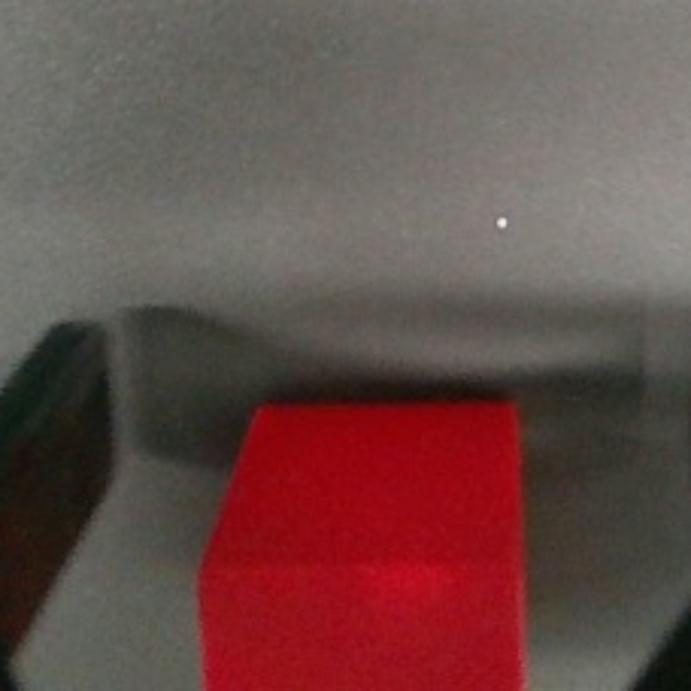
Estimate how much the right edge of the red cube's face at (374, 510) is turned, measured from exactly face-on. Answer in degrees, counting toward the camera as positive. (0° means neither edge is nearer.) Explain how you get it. Normal (right, down, forward): x=-0.06, y=-0.88, z=-0.47
Result: 5
